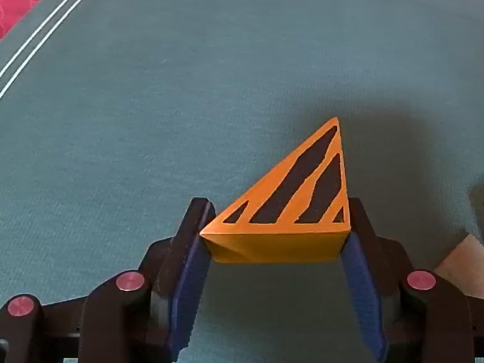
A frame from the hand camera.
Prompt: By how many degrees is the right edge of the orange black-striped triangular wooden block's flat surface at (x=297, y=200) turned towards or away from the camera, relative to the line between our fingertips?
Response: 4 degrees towards.

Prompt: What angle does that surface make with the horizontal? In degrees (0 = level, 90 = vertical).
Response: 10 degrees.

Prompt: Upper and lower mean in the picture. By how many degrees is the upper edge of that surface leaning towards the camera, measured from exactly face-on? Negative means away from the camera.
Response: -31

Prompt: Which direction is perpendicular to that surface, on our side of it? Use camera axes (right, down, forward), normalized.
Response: [-0.14, -0.55, -0.82]

